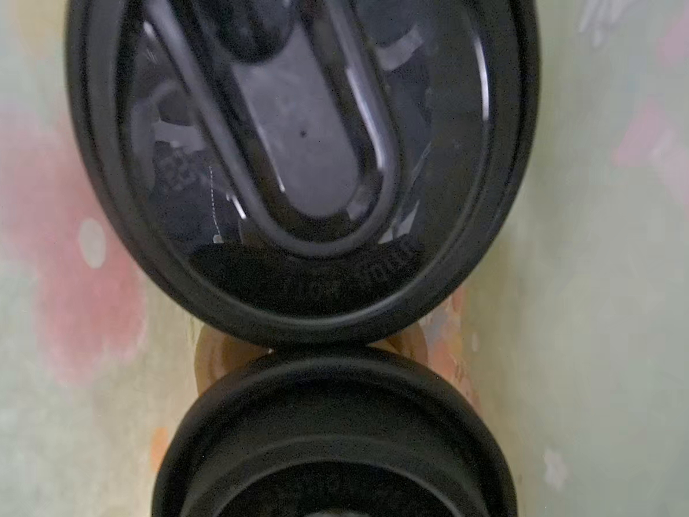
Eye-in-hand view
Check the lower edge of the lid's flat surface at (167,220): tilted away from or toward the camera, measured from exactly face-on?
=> Away from the camera.
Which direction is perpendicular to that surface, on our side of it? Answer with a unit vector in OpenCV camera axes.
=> x=0.06, y=0.32, z=-0.94
